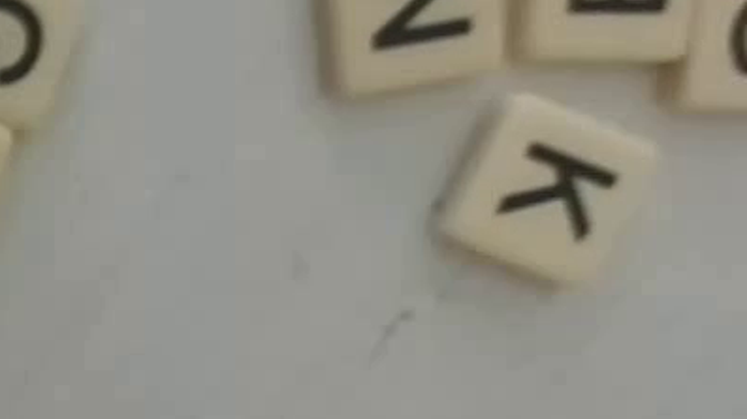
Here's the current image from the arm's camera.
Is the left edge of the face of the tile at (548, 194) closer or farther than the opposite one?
Closer.

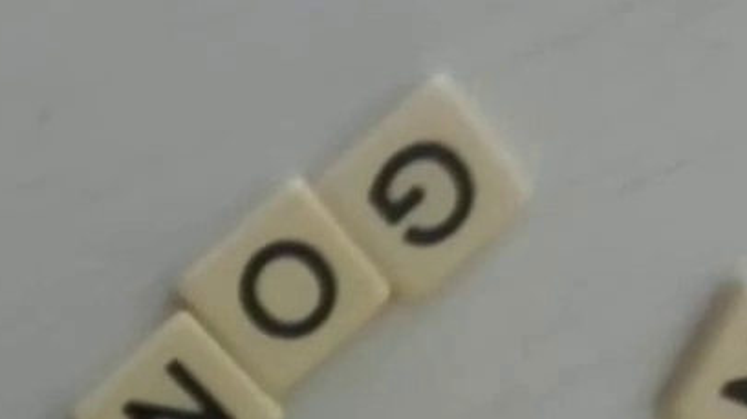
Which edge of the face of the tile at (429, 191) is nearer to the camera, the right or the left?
Left.

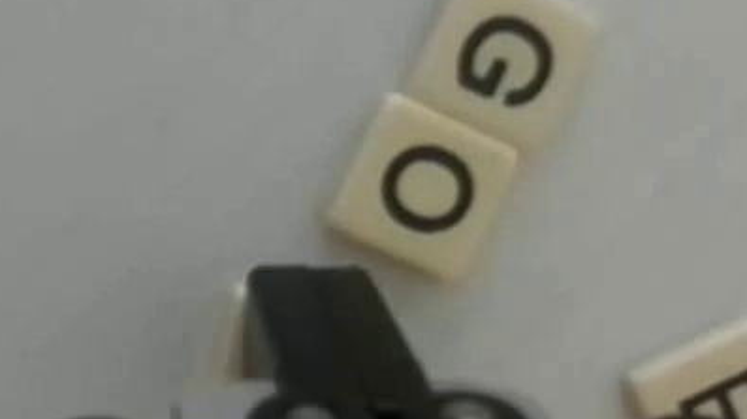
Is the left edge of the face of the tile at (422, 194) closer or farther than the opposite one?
Closer.

